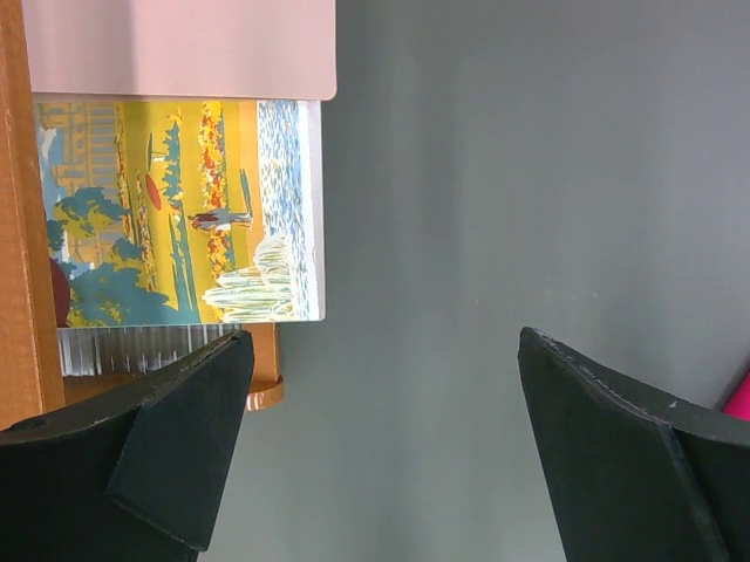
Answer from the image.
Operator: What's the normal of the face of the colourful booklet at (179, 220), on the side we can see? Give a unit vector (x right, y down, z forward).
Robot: x=-0.01, y=0.13, z=-0.99
